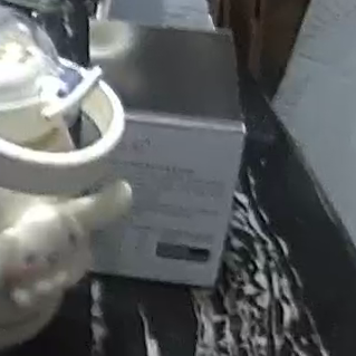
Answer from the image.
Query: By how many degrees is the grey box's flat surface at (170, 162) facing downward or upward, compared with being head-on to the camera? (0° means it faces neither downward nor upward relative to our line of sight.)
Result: Downward by 30 degrees.
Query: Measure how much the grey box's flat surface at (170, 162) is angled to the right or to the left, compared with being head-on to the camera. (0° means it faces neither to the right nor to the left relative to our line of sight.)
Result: To the right by 2 degrees.
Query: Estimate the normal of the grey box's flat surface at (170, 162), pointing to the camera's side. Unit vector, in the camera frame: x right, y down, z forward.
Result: x=0.03, y=0.52, z=-0.86
